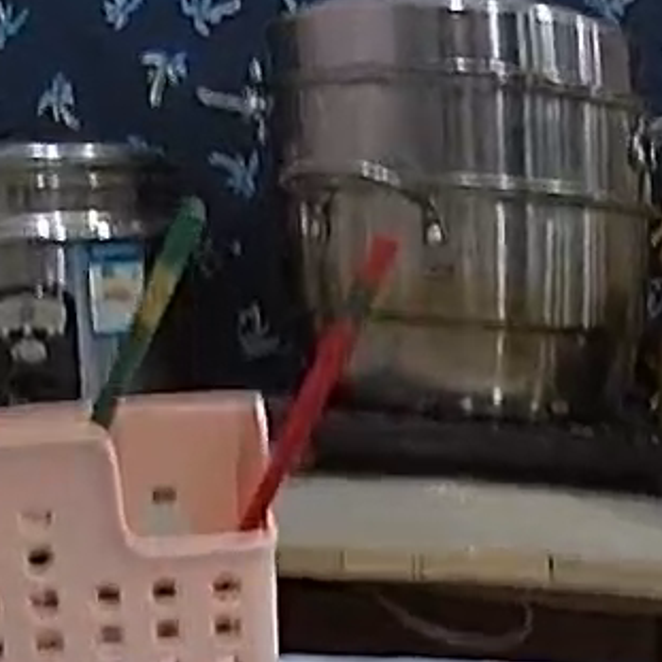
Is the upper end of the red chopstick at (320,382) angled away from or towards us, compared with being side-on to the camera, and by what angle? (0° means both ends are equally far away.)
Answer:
15° away
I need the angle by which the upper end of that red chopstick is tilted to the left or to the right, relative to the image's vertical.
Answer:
26° right
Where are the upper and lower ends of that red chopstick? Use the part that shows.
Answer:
(393,234) and (248,532)
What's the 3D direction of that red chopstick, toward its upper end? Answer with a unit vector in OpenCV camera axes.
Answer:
[0.41, -0.86, 0.29]
